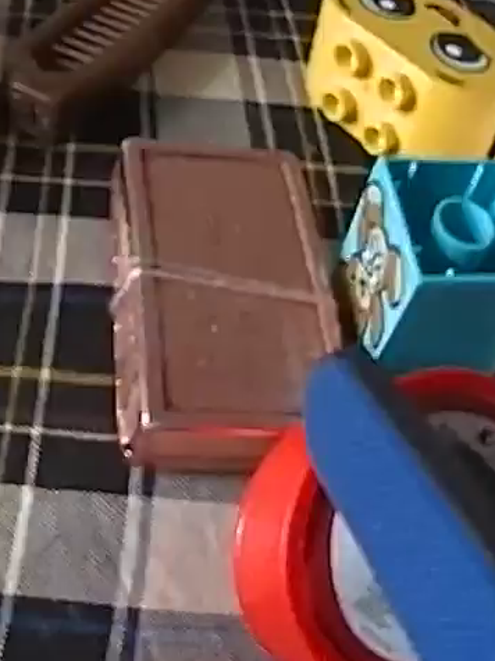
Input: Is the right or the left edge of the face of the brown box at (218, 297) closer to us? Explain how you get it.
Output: Normal (right, down, forward): x=0.28, y=-0.57, z=-0.78
Result: left
